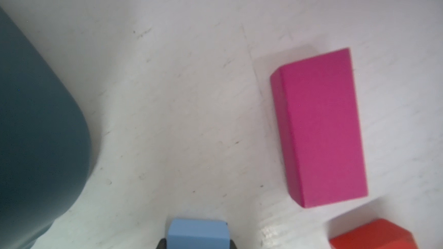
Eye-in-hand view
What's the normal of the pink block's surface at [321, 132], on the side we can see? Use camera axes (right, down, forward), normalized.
x=0.04, y=-0.01, z=-1.00
